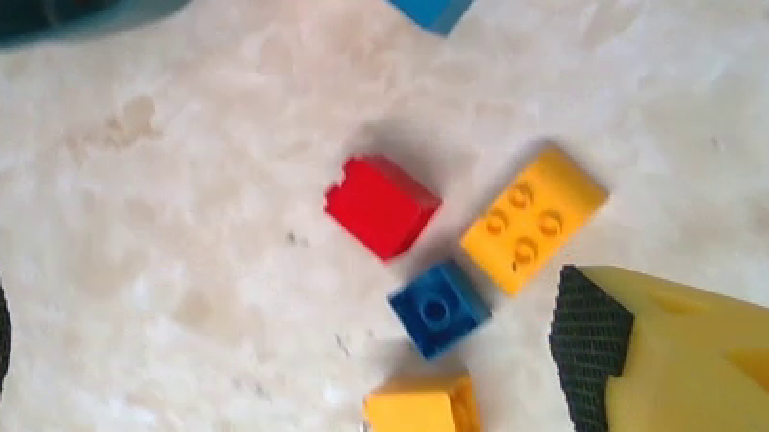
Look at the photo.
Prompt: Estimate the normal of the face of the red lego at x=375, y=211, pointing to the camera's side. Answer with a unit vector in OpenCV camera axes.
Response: (-0.38, 0.10, -0.92)

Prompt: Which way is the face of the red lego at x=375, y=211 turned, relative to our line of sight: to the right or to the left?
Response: left

